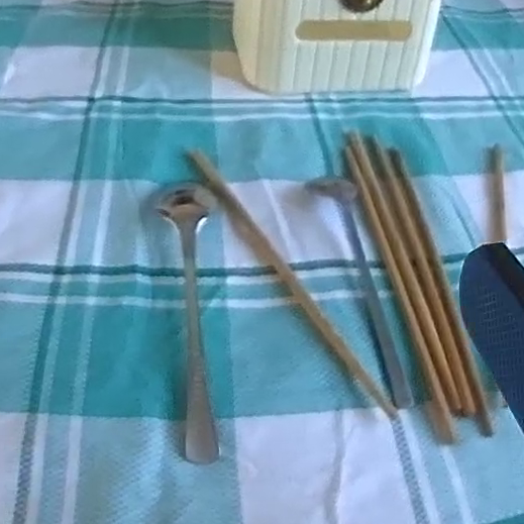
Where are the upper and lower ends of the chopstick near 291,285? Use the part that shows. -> 191,150 and 393,417
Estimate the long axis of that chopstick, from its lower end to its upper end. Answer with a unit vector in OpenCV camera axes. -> x=-0.49, y=-0.67, z=0.55
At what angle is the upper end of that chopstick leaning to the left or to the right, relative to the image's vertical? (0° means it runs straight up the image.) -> To the left by 37°
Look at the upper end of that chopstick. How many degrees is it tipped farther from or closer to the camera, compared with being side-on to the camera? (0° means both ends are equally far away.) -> Farther from the camera by 33°
